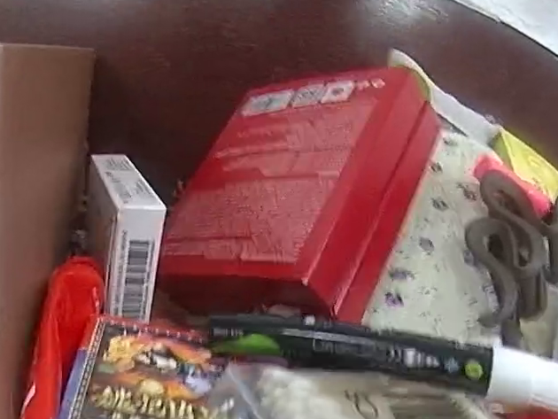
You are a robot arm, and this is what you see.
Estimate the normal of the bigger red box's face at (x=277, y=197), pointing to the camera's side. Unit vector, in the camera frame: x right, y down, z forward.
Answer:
(-0.52, -0.64, -0.57)
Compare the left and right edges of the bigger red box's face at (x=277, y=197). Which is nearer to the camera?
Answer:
The right edge
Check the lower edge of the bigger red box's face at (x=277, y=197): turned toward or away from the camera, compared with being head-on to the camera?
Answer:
Toward the camera
